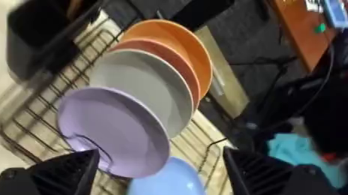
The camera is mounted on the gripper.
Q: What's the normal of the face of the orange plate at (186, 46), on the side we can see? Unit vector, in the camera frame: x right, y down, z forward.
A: x=-0.25, y=0.60, z=-0.76
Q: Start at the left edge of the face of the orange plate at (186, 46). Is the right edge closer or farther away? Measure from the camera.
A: closer
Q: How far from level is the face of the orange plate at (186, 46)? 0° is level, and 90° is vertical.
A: 76 degrees
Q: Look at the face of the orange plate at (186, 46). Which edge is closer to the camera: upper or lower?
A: upper
